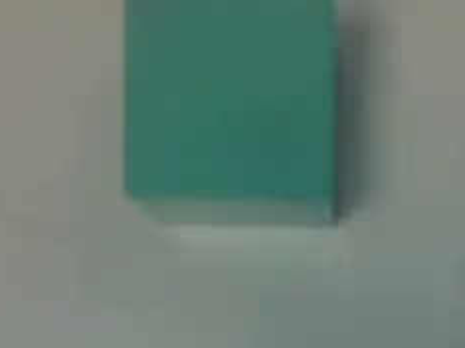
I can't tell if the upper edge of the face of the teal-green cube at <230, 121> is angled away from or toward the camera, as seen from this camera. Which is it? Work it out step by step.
Normal (right, down, forward): x=-0.08, y=-0.17, z=-0.98
Result: away from the camera
